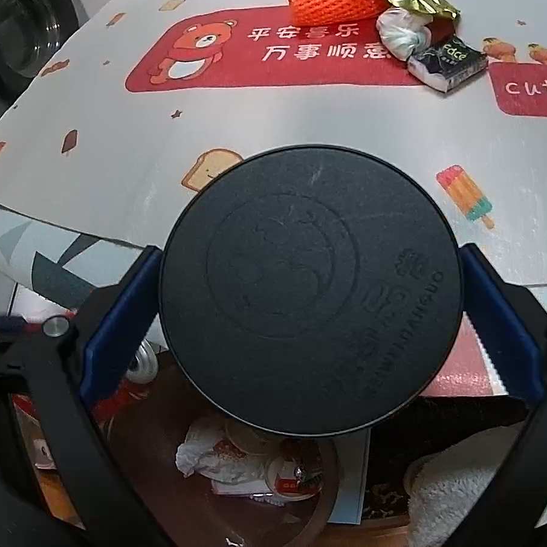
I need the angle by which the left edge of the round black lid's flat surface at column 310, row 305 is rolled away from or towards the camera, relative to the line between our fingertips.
3° away
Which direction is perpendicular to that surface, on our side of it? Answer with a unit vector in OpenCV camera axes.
[-0.15, -0.16, -0.98]
